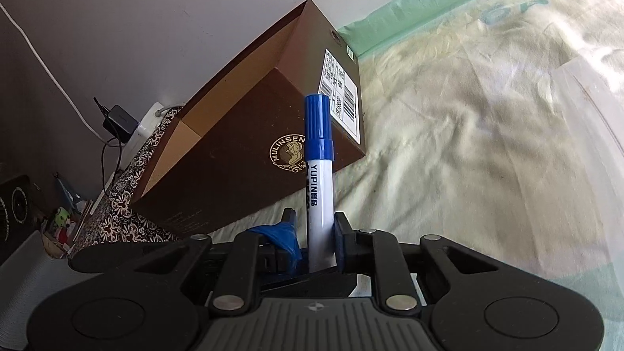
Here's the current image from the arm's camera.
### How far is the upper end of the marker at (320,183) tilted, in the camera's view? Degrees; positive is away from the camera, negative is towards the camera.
2

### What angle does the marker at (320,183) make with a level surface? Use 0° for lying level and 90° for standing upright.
30 degrees

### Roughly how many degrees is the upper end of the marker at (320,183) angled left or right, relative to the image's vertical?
1 degree left

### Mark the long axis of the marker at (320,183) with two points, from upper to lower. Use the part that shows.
(318,93) and (321,272)

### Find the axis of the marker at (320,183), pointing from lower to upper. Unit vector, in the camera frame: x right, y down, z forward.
x=-0.01, y=-1.00, z=0.07

